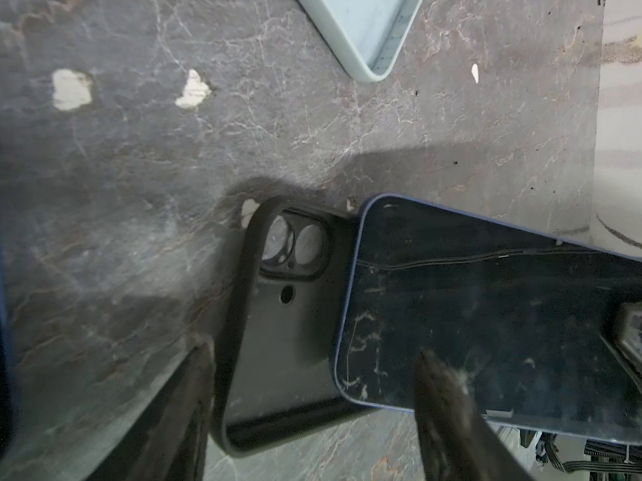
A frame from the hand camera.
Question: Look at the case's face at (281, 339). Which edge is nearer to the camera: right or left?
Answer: the left edge

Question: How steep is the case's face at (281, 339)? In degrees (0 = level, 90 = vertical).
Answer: 5°

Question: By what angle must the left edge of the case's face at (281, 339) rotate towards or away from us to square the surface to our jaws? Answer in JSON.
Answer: {"turn": "away", "degrees": 43}

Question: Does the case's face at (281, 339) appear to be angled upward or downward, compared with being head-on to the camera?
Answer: down

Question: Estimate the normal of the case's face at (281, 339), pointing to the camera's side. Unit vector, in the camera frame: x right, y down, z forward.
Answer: x=0.71, y=0.13, z=-0.69

